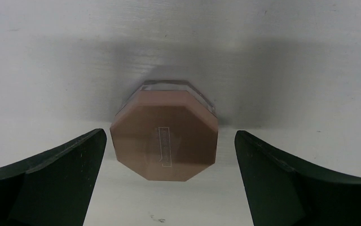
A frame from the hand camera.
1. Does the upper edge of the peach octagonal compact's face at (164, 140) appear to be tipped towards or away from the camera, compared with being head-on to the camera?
towards the camera
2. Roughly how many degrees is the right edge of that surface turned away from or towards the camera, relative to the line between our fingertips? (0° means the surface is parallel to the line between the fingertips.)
3° towards the camera
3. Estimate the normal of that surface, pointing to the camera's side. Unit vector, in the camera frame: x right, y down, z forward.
[-0.05, 0.55, -0.84]
